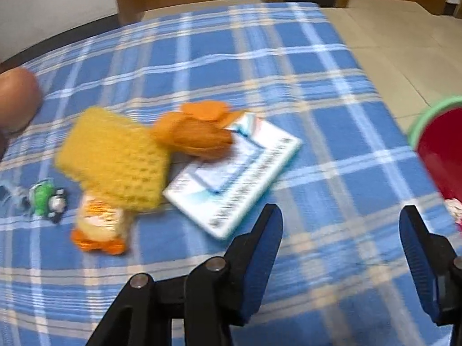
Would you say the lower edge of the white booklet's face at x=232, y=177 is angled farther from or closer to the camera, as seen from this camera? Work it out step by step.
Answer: Normal (right, down, forward): x=-0.10, y=-0.52, z=-0.85
Result: closer
